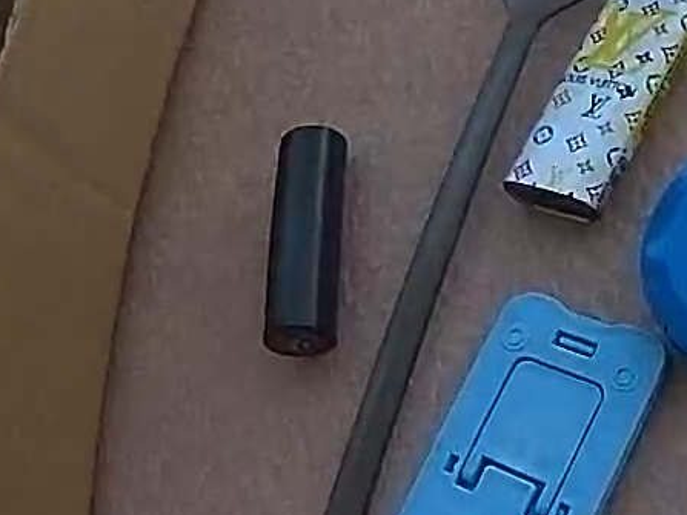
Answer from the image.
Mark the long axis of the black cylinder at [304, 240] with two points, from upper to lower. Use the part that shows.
[314, 126] and [299, 355]
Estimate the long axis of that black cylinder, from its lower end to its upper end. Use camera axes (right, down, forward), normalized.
(0.02, -0.88, 0.47)
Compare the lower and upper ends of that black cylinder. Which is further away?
Upper
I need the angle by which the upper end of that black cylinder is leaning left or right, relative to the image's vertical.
4 deg right
